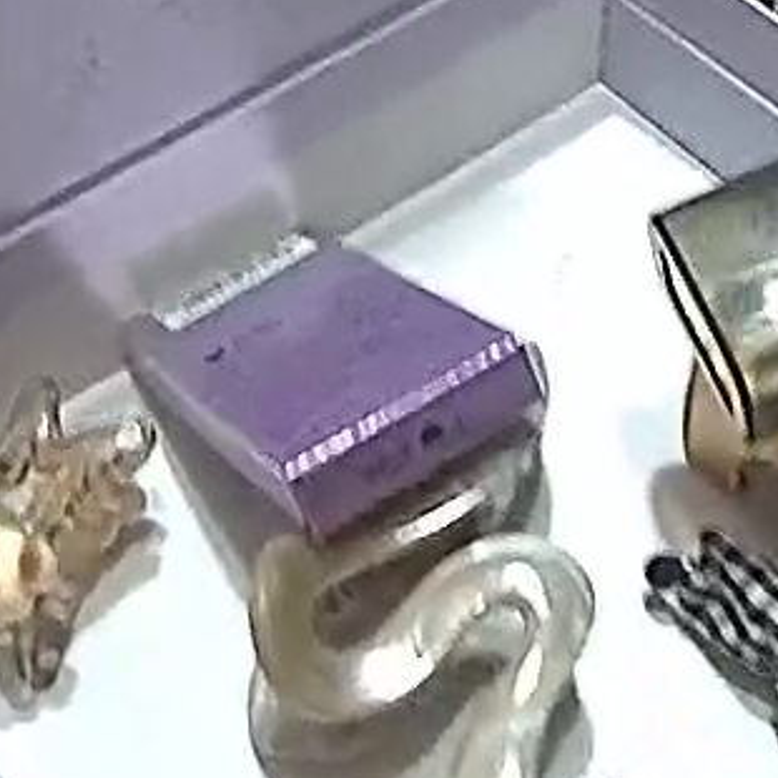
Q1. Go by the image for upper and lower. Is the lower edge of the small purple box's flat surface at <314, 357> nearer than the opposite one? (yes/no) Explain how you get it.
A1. Normal (right, down, forward): [-0.33, -0.81, -0.49]
Result: Yes.

